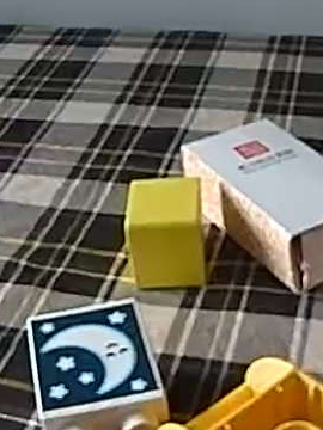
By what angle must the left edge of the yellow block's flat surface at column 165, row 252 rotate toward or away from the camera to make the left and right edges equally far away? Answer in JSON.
{"turn": "toward", "degrees": 4}
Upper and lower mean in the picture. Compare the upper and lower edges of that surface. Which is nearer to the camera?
the upper edge
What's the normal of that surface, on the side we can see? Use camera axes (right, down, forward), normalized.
[-0.06, 0.53, -0.85]
